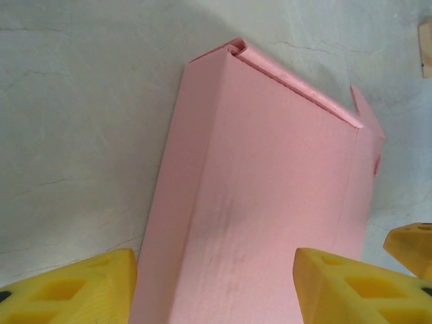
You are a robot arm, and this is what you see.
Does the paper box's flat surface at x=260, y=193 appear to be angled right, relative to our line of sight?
Yes.
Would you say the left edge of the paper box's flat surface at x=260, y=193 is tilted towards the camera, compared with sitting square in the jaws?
Yes.
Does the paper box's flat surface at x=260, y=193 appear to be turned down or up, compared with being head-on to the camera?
Down.
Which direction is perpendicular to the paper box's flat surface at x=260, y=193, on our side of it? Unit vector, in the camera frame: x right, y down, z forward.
[0.59, 0.09, -0.80]
